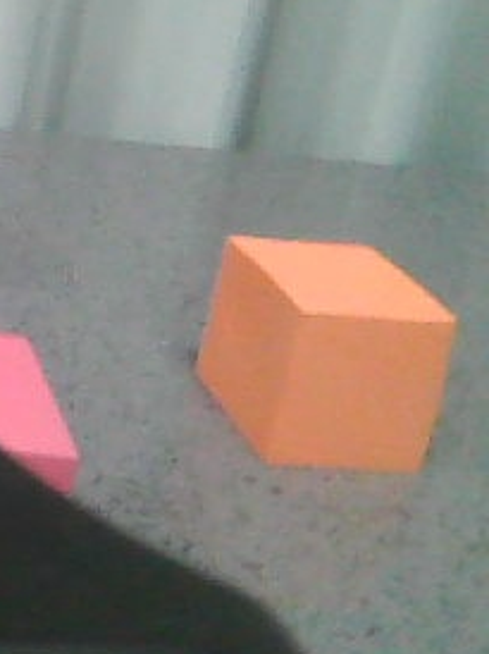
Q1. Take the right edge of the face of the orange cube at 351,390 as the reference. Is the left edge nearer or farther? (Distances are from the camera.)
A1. Nearer.

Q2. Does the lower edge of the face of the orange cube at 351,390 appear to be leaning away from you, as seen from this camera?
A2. Yes.

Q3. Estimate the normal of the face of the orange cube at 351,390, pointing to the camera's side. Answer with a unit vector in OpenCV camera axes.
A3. x=0.40, y=0.47, z=-0.79

